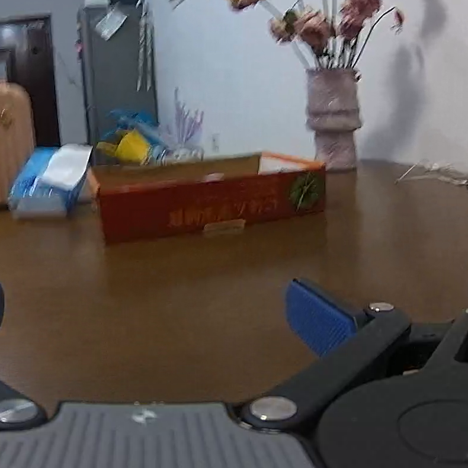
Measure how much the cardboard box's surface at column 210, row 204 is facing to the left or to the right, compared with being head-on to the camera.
Right by 19 degrees
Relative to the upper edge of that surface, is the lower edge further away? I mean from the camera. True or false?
True
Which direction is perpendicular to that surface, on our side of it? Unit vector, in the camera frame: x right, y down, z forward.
[0.36, 0.29, -0.89]
